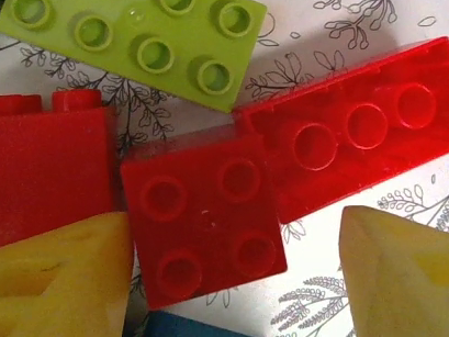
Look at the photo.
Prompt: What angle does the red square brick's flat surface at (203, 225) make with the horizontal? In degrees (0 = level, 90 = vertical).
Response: 3 degrees

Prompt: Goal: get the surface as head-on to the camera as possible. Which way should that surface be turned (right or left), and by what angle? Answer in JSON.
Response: {"turn": "left", "degrees": 8}

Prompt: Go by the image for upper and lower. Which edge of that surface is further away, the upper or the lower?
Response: lower

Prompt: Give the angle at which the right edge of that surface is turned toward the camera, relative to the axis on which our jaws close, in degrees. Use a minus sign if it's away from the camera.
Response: -12

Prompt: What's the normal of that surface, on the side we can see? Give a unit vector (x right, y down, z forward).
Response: (0.18, 0.21, -0.96)

